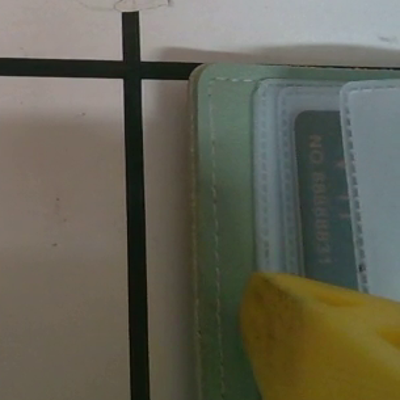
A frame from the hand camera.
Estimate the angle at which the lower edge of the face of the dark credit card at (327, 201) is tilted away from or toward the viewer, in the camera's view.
0 deg
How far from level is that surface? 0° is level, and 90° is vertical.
1 deg
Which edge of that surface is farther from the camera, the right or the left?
The right edge
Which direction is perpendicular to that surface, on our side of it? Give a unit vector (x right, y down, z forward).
(0.42, 0.01, -0.91)
